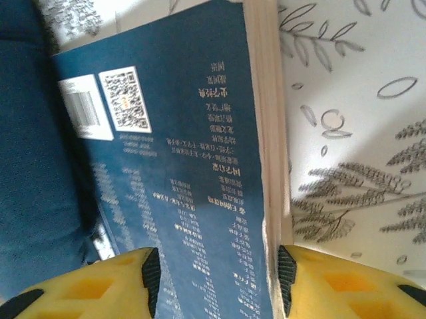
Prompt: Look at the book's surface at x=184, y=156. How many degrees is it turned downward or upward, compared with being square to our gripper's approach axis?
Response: 2 degrees down

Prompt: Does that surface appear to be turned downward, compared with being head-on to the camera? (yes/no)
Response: Yes

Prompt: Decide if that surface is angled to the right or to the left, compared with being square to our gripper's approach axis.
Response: Left

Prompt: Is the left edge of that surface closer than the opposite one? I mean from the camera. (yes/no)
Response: No

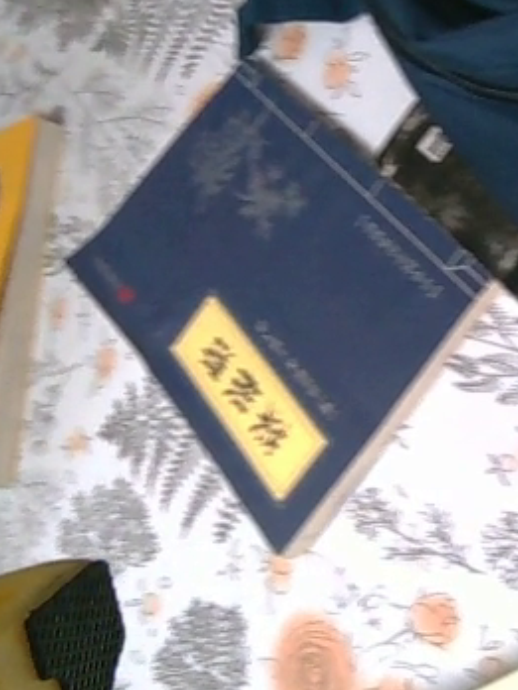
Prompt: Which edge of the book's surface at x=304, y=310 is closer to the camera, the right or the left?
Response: Right

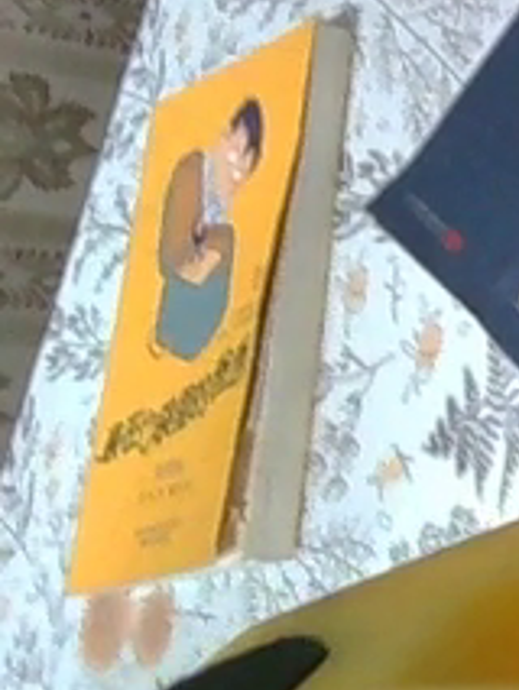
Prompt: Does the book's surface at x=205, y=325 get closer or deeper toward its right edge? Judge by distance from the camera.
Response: Closer

